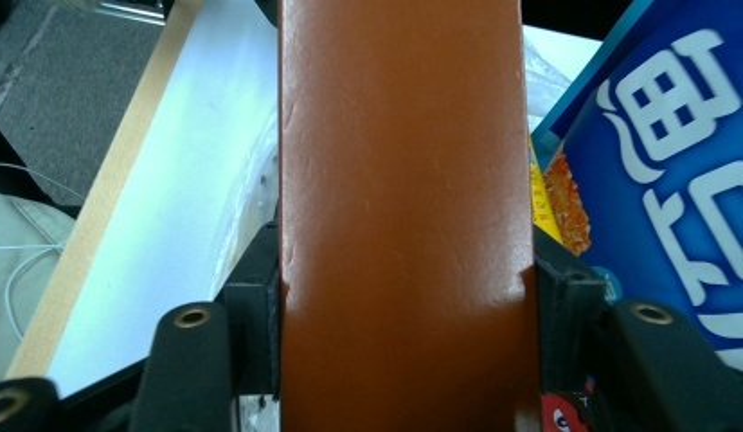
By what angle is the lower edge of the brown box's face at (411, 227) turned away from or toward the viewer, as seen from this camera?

1° toward the viewer

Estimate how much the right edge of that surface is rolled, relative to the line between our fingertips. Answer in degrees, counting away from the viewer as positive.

1

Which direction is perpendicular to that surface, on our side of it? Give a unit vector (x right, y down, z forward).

x=0.05, y=-0.05, z=-1.00

